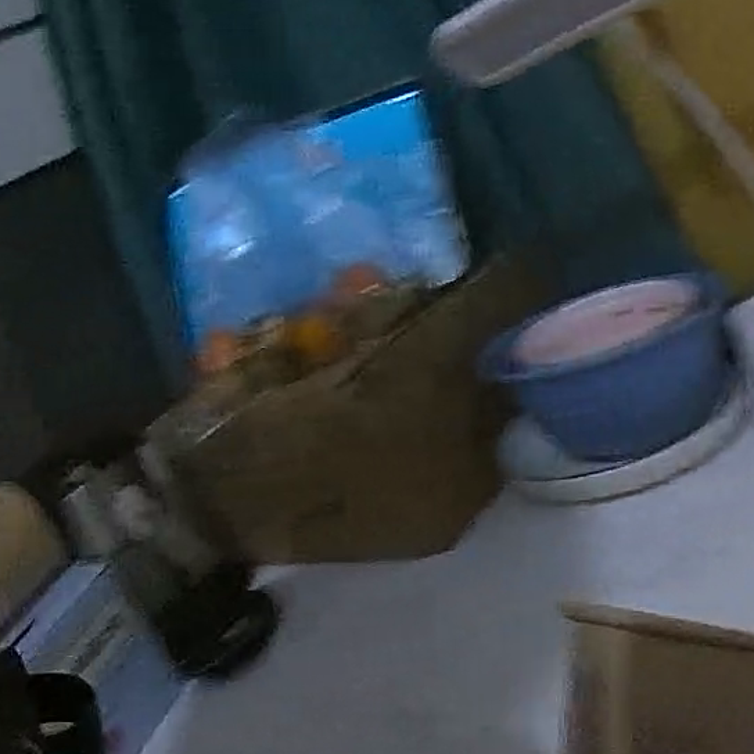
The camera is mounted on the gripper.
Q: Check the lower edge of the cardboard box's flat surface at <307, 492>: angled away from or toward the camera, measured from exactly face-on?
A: away
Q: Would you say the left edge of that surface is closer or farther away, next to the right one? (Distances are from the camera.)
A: farther away
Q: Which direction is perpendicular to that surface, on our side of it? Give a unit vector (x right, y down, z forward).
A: x=-0.56, y=0.50, z=-0.66
